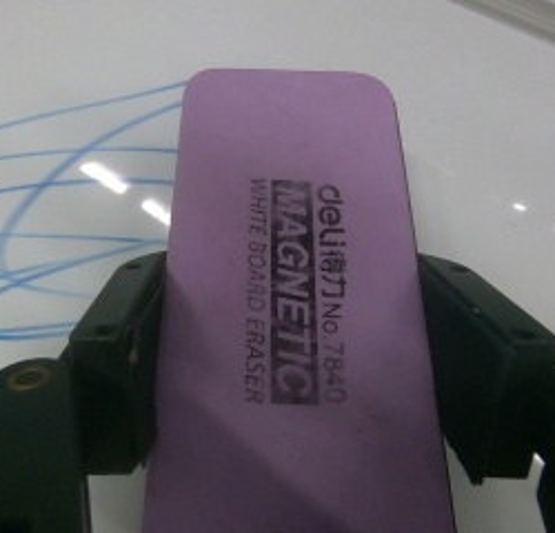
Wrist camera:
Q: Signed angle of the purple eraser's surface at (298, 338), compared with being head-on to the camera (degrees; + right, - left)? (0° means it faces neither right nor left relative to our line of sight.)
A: 6
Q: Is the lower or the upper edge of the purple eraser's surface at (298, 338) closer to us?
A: lower
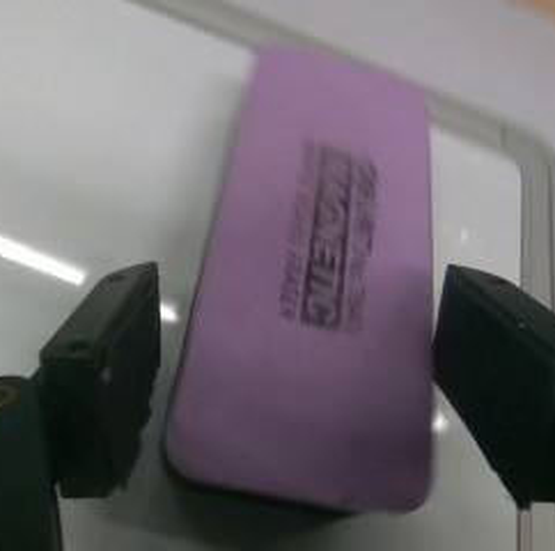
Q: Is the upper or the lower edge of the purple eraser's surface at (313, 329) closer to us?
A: lower
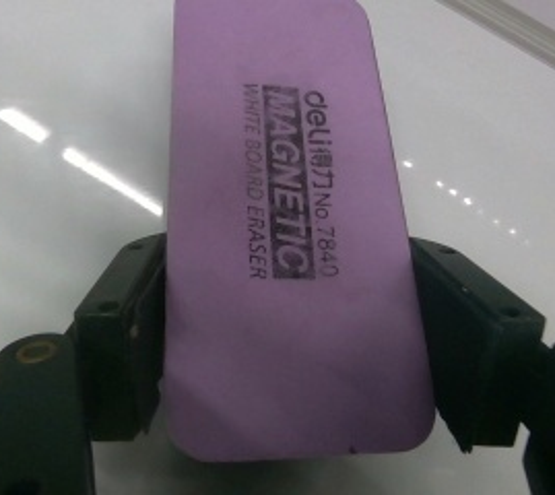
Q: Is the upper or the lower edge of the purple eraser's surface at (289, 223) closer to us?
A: lower
